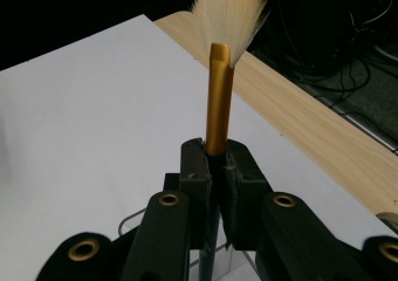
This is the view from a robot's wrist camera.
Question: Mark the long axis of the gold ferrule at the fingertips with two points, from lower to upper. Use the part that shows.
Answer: <216, 155> and <222, 43>

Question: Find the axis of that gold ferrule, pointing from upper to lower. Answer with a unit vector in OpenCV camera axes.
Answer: (-0.02, 0.90, 0.43)

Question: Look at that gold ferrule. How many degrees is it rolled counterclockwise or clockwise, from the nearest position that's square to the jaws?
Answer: 0 degrees.

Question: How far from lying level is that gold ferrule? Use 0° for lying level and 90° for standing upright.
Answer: 61 degrees.

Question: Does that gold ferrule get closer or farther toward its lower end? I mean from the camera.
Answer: Farther.

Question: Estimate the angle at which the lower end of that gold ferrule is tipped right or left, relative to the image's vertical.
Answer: Left by 3 degrees.

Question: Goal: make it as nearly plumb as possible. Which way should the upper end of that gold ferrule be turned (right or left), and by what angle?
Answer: Turn it left by 4 degrees.

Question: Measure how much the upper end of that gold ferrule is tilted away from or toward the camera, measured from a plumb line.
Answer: Away by 28 degrees.

